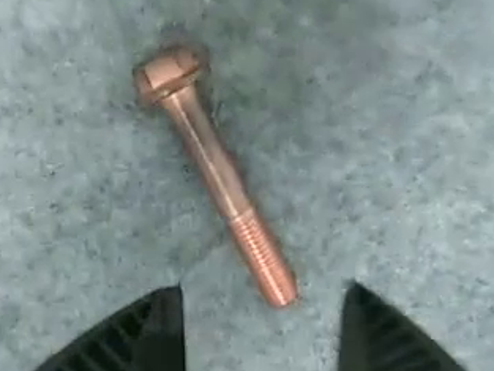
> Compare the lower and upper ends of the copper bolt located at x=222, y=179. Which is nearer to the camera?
The upper end
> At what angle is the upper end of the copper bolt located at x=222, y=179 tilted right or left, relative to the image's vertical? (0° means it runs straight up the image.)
Left by 28 degrees
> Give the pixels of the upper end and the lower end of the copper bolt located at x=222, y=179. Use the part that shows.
x=155, y=54 and x=288, y=304
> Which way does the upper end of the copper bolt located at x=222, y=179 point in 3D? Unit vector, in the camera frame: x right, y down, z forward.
x=-0.45, y=-0.86, z=-0.26
